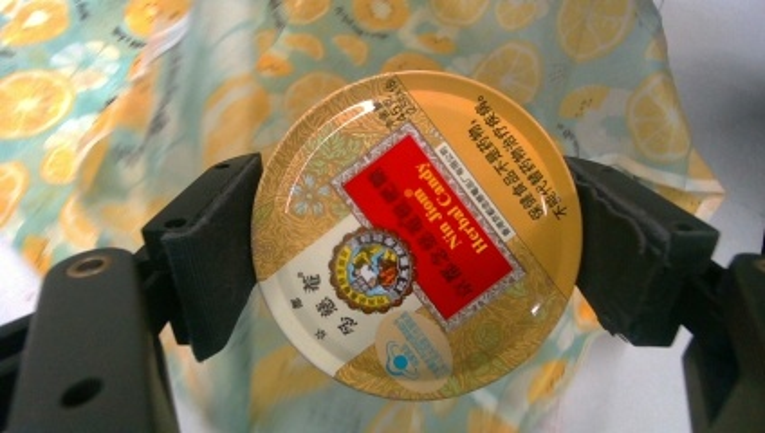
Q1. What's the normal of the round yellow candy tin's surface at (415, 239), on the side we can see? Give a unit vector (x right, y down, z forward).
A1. [-0.01, 0.03, -1.00]

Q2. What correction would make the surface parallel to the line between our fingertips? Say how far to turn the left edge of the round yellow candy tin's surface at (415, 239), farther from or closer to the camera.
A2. 0°.

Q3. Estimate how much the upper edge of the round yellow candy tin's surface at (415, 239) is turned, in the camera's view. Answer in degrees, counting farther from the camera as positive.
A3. -5

